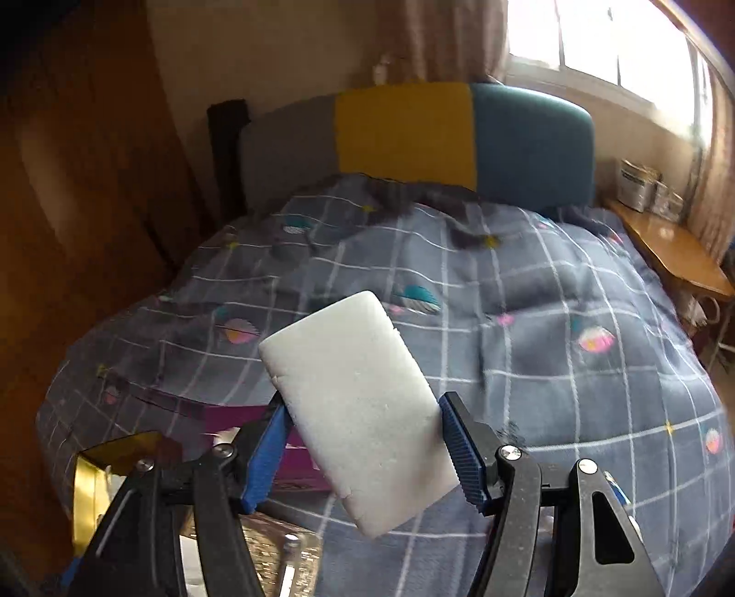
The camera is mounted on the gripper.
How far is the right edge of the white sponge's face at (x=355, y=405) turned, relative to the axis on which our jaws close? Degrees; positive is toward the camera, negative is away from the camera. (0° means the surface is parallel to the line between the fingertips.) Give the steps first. Normal (right, down, forward): [0.12, -0.43, -0.89]
Line between the fingertips: [1.00, 0.00, 0.01]
Result: -7
